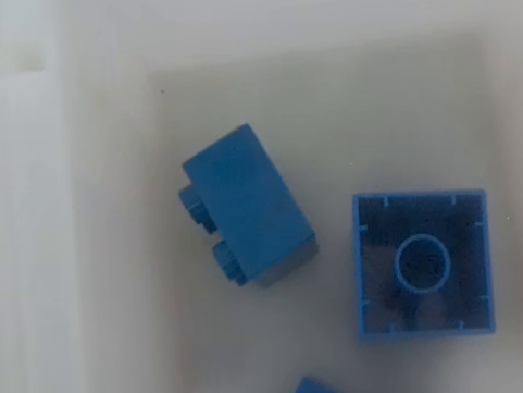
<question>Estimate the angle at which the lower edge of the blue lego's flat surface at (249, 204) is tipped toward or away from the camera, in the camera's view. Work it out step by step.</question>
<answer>Normal (right, down, forward): [-0.13, -0.22, -0.97]
Result: 12 degrees toward</answer>
